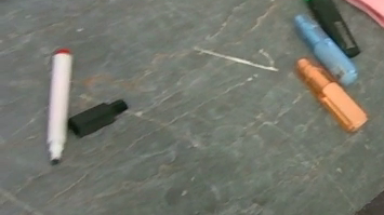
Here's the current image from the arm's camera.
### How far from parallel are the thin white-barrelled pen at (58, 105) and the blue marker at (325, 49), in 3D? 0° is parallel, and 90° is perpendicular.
26 degrees

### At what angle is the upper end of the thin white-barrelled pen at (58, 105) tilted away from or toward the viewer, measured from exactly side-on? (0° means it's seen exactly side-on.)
29 degrees away from the viewer

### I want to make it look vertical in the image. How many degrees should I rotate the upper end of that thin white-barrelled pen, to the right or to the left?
turn it 4 degrees to the left

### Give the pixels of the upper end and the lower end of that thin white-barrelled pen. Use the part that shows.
(62, 48) and (54, 163)

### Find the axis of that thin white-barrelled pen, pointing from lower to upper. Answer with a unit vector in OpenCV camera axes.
[-0.06, -0.88, 0.48]

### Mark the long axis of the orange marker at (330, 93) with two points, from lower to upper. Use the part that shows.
(361, 126) and (298, 60)

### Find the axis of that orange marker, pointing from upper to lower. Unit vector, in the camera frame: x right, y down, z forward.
[0.60, 0.72, -0.36]

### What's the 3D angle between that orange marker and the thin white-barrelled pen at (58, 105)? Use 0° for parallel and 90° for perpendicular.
33 degrees

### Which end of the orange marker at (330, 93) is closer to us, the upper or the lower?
the lower end

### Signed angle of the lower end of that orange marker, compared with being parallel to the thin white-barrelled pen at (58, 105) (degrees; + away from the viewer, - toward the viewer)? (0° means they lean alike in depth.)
15

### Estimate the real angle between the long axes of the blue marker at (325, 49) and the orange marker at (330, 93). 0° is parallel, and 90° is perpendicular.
8 degrees

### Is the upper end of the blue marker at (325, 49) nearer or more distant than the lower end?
more distant

